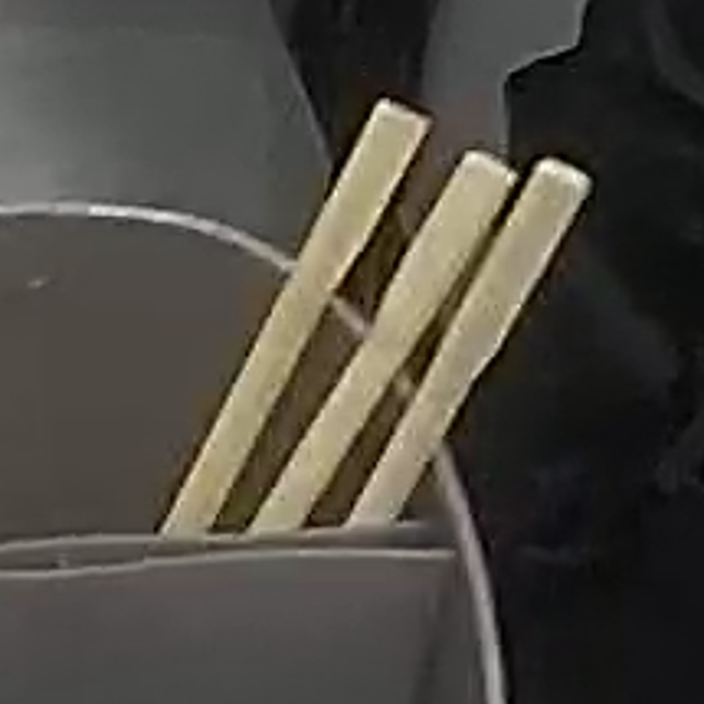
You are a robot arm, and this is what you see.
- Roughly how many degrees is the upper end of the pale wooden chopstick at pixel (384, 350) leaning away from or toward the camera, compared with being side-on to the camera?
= 17 degrees toward the camera
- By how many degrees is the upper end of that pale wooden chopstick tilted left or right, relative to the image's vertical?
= 31 degrees right
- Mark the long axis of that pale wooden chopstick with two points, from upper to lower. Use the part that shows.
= (499, 159) and (268, 542)
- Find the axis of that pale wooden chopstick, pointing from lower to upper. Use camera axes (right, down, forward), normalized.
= x=0.49, y=-0.82, z=-0.31
